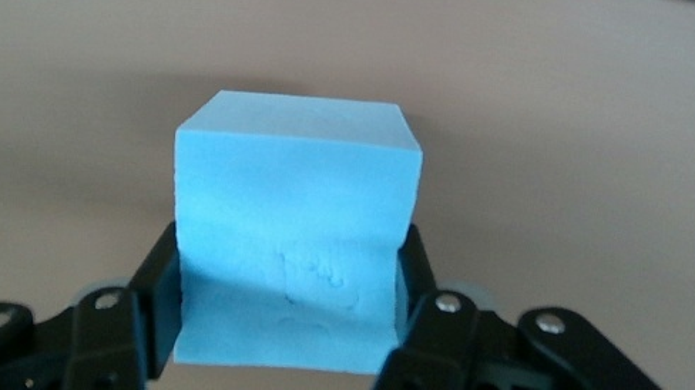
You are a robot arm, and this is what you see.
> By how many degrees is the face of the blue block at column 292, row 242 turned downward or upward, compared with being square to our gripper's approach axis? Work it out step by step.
Normal (right, down, forward): x=0.05, y=0.41, z=-0.91
Fingers: x=-0.03, y=-0.36, z=0.93
Result: 3 deg downward
